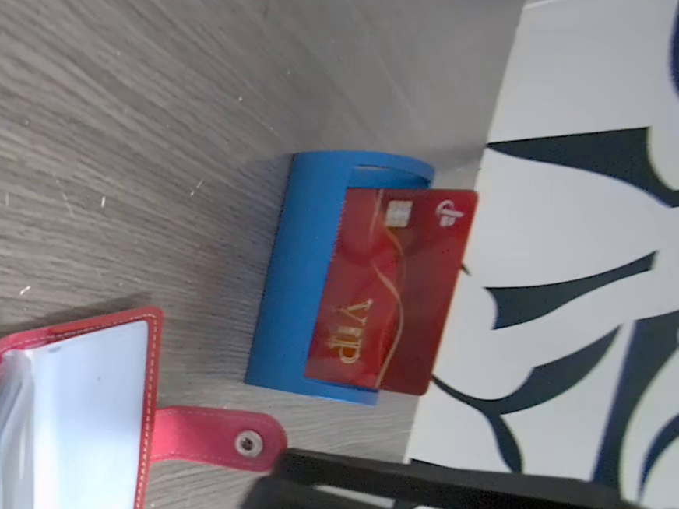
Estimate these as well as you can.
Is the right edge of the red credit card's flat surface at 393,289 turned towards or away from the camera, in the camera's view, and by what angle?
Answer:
Away by 21°
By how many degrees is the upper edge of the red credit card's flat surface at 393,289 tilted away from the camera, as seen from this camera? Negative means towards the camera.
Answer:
7
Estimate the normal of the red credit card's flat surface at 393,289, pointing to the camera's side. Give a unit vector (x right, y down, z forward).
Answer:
(0.28, -0.16, -0.94)
